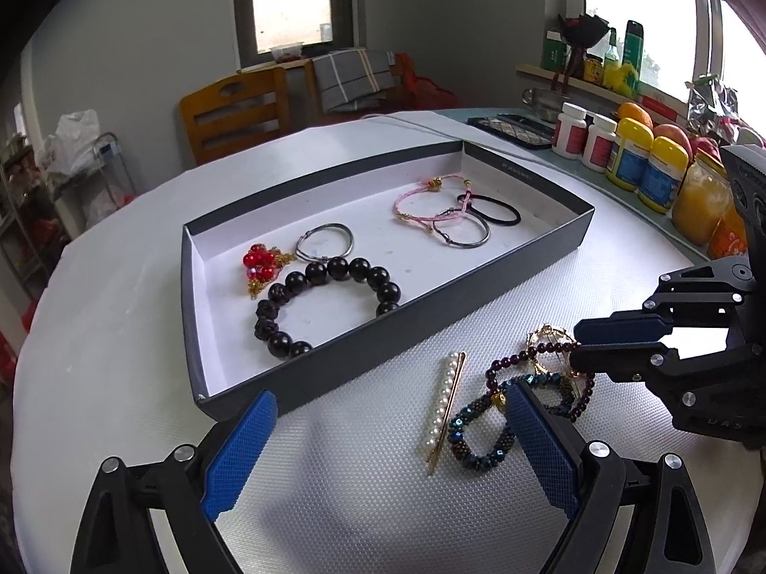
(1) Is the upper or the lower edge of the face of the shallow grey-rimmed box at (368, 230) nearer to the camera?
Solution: The lower edge
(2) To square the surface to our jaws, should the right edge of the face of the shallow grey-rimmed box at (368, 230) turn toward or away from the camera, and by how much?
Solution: Turn it 2 degrees away from the camera
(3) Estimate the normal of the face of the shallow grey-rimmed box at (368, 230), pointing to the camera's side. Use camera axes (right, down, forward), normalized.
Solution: x=-0.04, y=-0.70, z=-0.71
